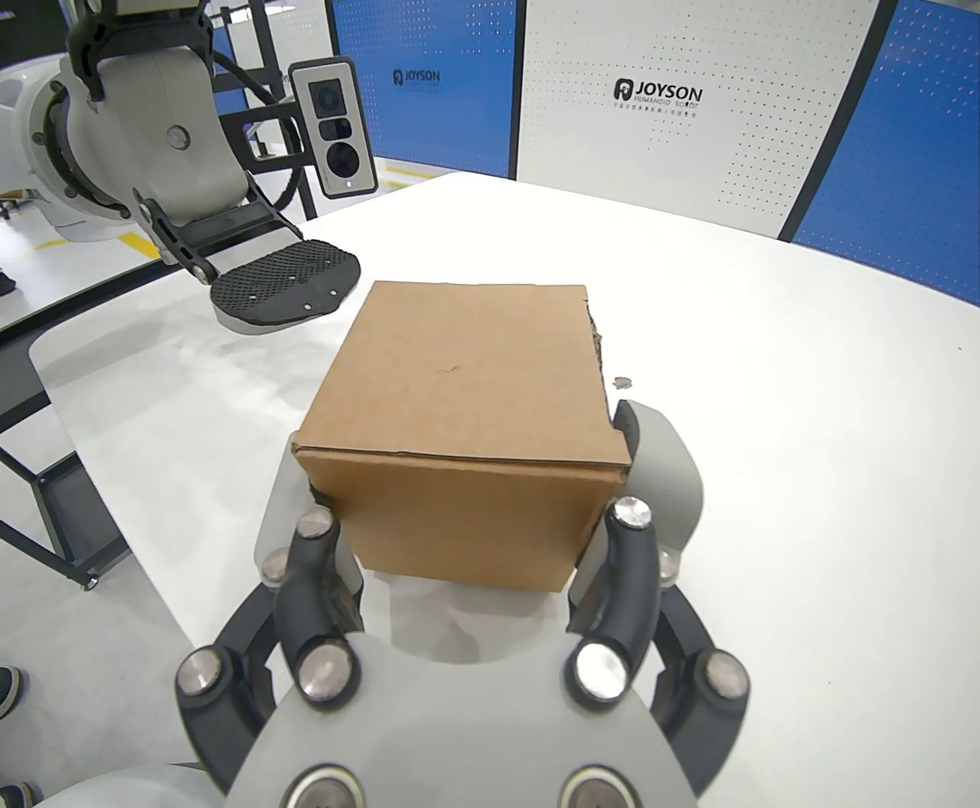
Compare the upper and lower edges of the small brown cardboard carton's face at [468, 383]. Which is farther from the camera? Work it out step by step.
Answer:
Normal (right, down, forward): [0.00, -0.67, -0.74]
Result: upper
